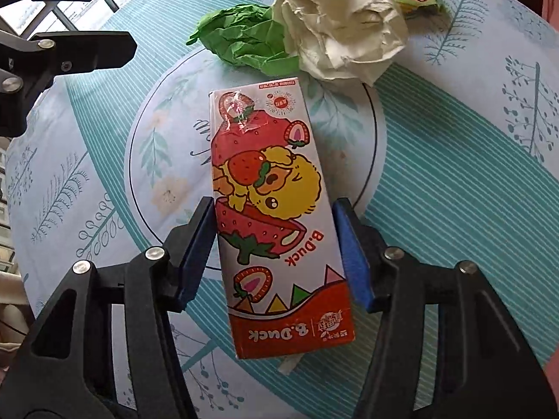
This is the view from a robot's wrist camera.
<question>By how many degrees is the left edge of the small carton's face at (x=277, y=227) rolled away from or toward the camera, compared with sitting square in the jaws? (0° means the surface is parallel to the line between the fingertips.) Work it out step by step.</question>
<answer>Normal (right, down, forward): (-0.06, -0.23, -0.97)
Line between the fingertips: (1.00, 0.00, 0.01)
Result: 4 degrees away.</answer>
